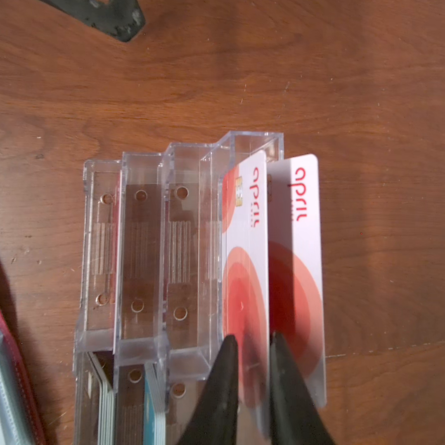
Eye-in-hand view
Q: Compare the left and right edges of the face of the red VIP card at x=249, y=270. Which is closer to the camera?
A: the right edge
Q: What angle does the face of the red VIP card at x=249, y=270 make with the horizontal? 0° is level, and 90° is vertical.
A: 77°
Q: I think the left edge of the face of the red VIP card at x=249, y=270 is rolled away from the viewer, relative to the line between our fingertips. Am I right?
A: yes
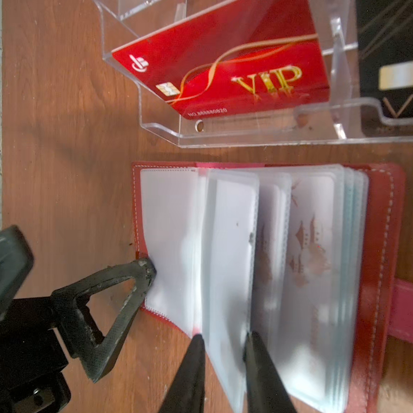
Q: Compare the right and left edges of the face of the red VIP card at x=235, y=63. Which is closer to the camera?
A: the right edge
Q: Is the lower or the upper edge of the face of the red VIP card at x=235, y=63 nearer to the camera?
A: the upper edge
